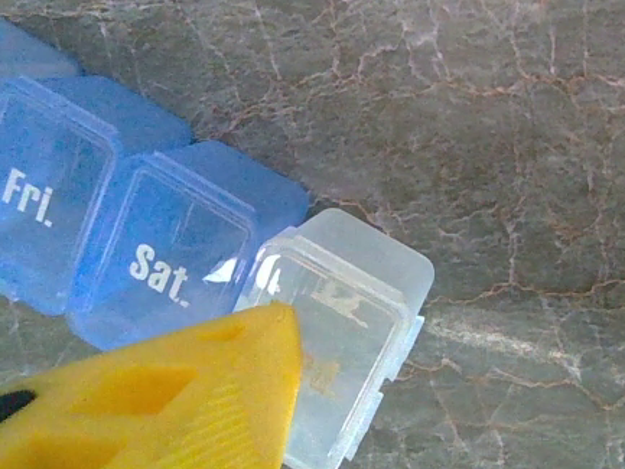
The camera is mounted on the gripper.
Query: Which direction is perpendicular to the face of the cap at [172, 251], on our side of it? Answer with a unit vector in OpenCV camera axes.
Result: x=-0.40, y=0.28, z=-0.87
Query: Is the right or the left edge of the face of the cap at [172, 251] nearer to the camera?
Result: right
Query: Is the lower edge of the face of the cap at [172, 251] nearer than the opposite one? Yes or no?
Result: no
